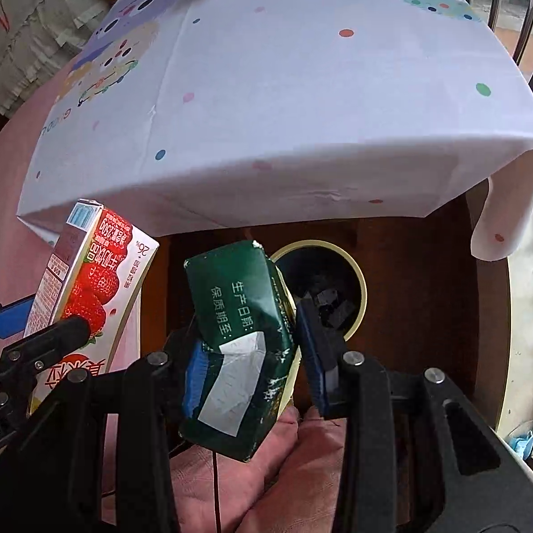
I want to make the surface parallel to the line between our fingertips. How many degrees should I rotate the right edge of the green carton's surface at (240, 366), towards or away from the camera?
turn it 7 deg away from the camera

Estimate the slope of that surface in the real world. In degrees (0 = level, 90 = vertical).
15 deg

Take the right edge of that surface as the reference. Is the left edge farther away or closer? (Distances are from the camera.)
farther away

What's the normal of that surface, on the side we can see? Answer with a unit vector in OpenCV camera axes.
[-0.08, -0.22, -0.97]

